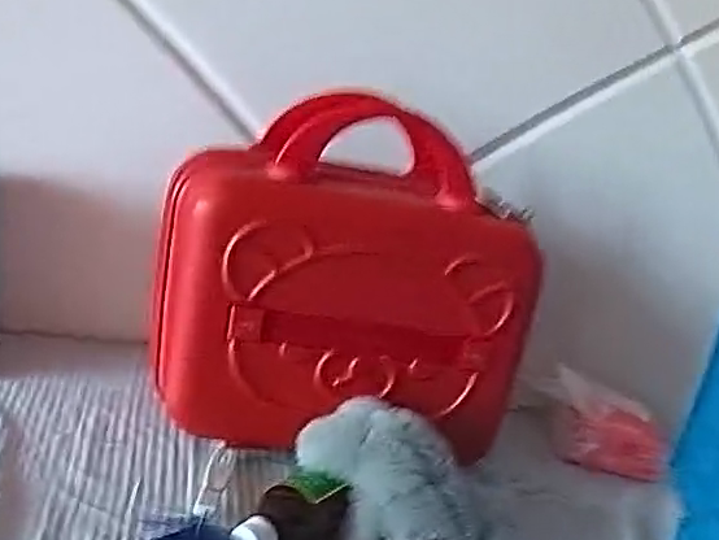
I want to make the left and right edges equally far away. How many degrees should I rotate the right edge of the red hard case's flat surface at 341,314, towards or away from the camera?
Turn it towards the camera by 13 degrees.
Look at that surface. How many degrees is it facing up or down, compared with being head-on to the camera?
Down by 19 degrees.
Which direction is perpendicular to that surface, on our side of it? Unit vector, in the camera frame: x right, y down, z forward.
(0.23, 0.27, -0.94)
